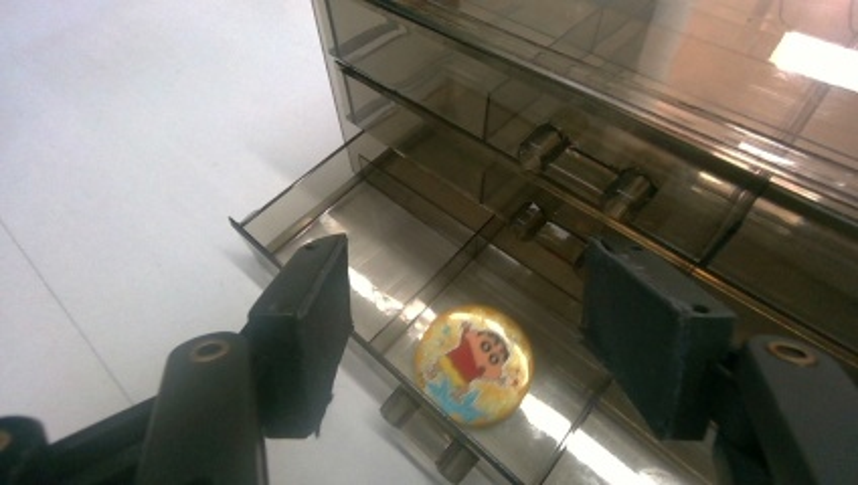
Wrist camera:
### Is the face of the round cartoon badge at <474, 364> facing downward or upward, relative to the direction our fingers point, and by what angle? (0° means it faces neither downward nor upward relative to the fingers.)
44 deg upward.

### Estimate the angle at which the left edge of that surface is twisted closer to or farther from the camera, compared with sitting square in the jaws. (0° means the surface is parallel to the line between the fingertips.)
9 deg farther from the camera.

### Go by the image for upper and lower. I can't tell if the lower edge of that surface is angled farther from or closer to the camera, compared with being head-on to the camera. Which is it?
Closer to the camera.

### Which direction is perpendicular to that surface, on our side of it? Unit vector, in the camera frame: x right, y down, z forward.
(-0.14, -0.43, -0.89)

